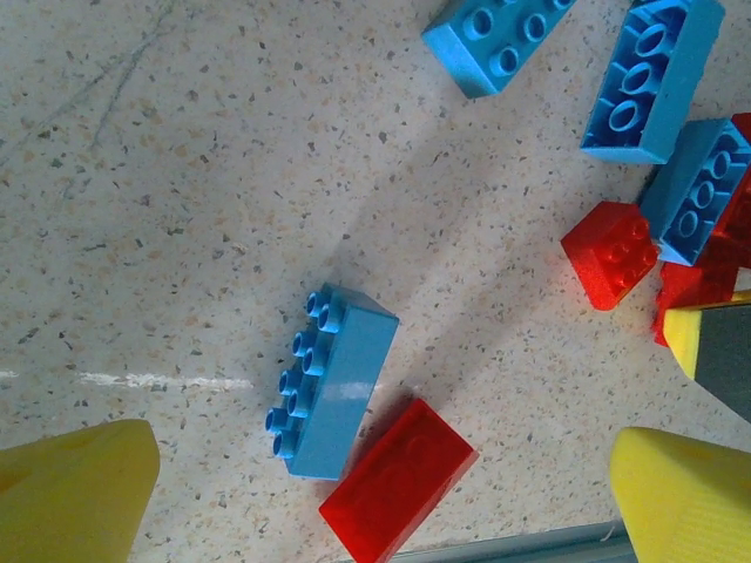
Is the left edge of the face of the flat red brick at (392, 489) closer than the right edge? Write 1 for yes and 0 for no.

0

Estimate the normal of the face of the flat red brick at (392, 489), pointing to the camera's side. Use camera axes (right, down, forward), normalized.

[-0.38, -0.48, -0.79]

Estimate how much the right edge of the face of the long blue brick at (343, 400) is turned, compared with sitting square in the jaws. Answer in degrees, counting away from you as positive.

21

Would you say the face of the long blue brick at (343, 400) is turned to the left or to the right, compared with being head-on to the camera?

Right.

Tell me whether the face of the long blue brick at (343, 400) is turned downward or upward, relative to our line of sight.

Down.

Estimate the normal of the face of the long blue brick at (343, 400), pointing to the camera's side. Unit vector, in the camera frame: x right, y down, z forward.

[0.35, 0.23, -0.91]

